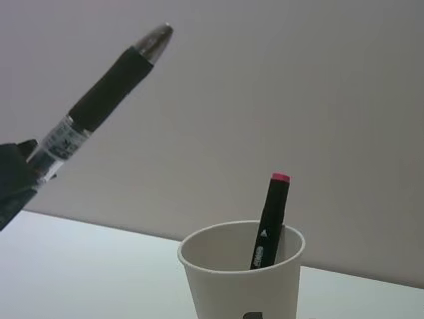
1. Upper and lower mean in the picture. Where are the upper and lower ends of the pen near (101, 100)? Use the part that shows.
(170, 26) and (29, 178)
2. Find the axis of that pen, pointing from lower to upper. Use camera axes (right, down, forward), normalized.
x=0.69, y=-0.70, z=-0.16
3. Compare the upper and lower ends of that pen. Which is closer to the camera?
Upper.
